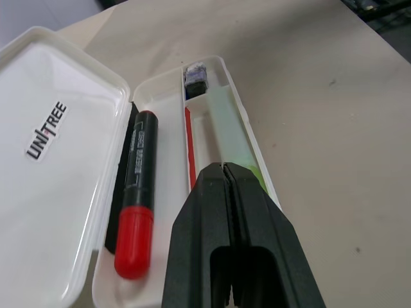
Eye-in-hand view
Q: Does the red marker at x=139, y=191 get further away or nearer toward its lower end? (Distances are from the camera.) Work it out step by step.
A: Ends: lower x=130, y=278; upper x=147, y=111
Axis, upper to lower (right, down, forward): [0.09, 0.73, -0.67]
Result: nearer
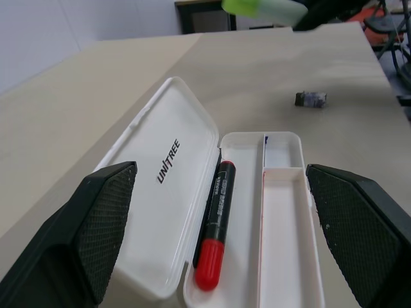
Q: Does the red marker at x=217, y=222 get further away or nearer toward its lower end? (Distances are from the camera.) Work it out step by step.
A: Ends: lower x=204, y=290; upper x=228, y=161
Axis, upper to lower (right, down, forward): [-0.19, 0.68, -0.70]
Result: nearer
